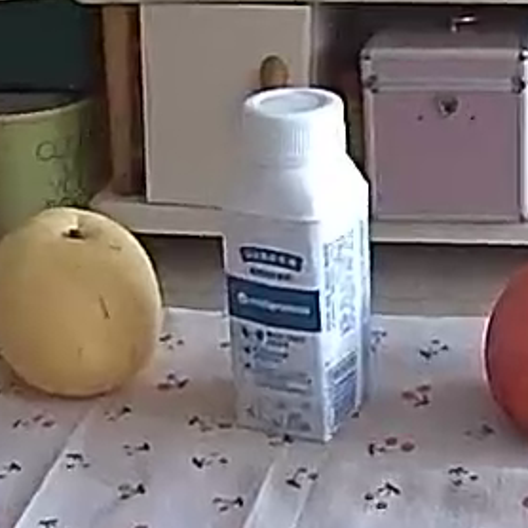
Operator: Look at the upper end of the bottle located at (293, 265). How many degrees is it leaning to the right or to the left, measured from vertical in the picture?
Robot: Left by 4°
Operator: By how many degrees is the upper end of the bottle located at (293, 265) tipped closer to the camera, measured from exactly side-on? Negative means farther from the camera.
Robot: 20
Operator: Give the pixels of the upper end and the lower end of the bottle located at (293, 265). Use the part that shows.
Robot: (281, 89) and (308, 440)
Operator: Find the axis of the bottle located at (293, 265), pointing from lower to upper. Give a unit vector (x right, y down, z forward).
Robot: (-0.08, -0.94, -0.32)
